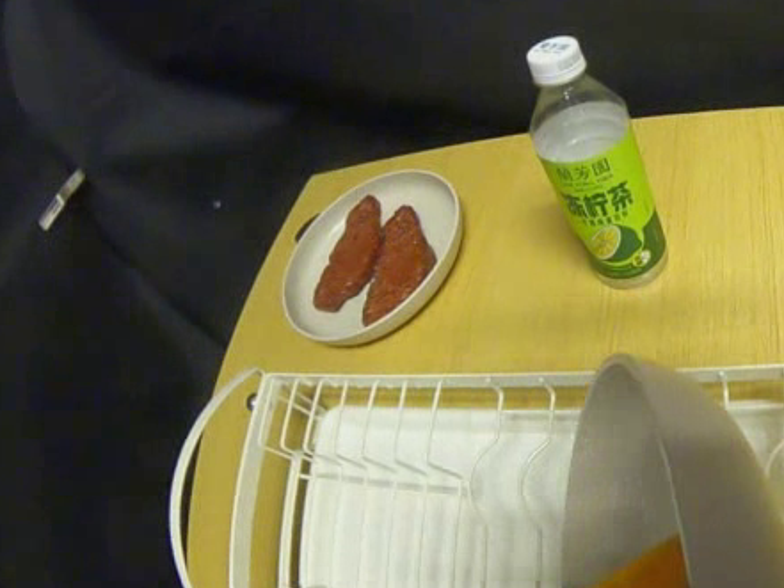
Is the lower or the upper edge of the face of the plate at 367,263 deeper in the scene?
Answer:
upper
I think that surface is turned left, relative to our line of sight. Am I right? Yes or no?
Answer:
yes
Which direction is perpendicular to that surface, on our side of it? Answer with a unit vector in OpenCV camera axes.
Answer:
x=-0.57, y=-0.49, z=-0.66
